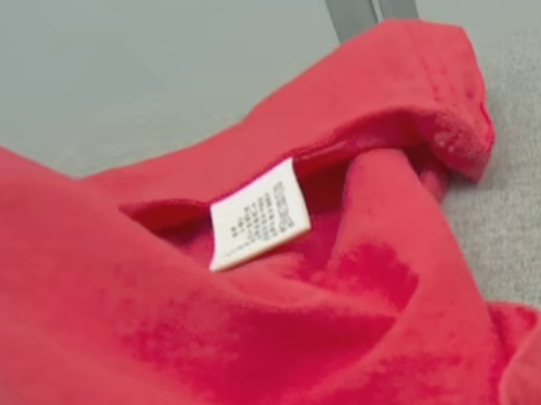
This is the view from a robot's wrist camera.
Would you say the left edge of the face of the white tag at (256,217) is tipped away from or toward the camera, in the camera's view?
Away
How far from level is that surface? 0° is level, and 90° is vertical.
13 degrees
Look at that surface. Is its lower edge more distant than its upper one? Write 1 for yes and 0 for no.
0
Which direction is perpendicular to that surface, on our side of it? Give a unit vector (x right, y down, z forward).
x=-0.57, y=-0.69, z=-0.45
